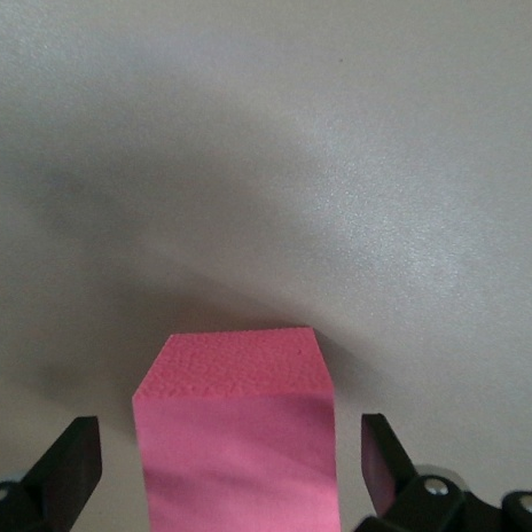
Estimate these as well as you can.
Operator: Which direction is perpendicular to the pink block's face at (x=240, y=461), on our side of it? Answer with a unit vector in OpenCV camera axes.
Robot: [-0.01, 0.16, -0.99]
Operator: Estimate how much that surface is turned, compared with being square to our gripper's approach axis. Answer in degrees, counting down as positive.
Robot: 1
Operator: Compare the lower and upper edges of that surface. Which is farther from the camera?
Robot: The lower edge
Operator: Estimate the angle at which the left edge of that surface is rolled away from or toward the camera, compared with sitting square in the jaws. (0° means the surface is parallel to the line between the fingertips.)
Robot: Away from the camera by 2 deg
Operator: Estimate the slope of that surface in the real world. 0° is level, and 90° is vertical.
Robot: 1 deg
